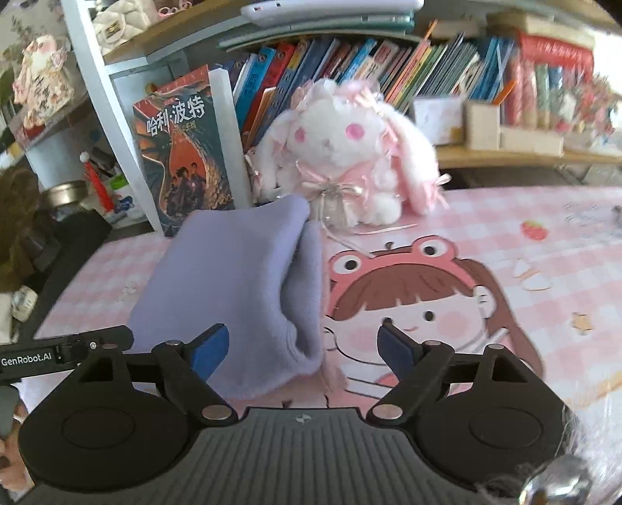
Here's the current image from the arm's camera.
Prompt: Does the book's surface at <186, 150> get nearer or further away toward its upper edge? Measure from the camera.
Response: nearer

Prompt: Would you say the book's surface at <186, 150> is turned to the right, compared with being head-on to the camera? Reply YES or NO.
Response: NO

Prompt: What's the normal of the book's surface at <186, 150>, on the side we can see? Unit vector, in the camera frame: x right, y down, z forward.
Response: [-0.36, 0.42, -0.83]

